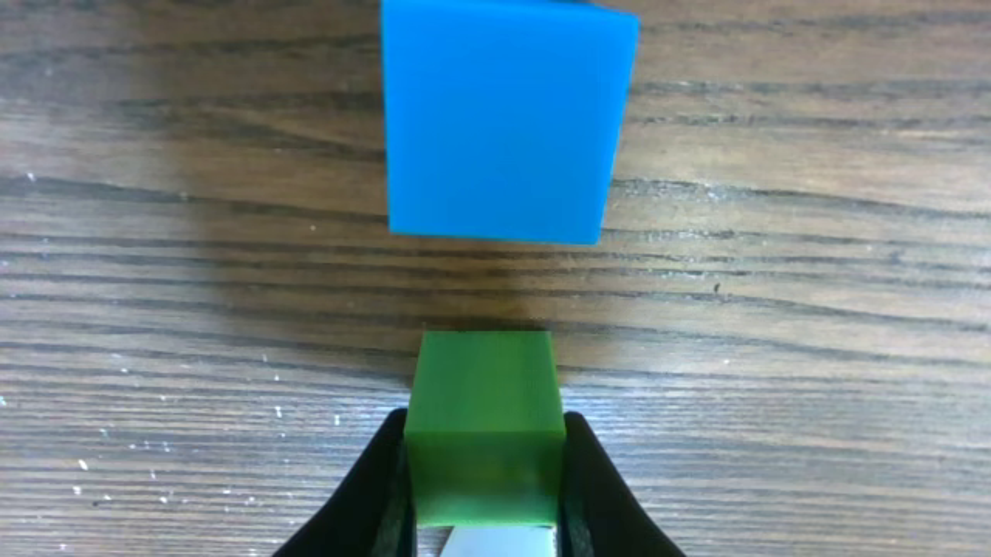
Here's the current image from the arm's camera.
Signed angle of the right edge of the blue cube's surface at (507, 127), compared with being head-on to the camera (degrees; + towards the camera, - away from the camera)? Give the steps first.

Normal (right, down, forward): [-0.02, 0.42, -0.91]
Result: 0

